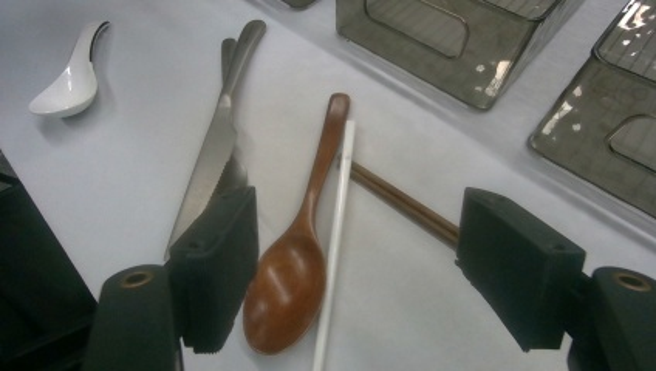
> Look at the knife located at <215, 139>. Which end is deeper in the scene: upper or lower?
Upper.
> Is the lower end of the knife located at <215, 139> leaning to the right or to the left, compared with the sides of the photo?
Left.
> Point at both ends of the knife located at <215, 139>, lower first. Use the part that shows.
<180, 258> and <252, 16>
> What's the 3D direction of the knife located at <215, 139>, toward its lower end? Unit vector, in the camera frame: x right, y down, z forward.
[-0.02, 0.81, -0.59]
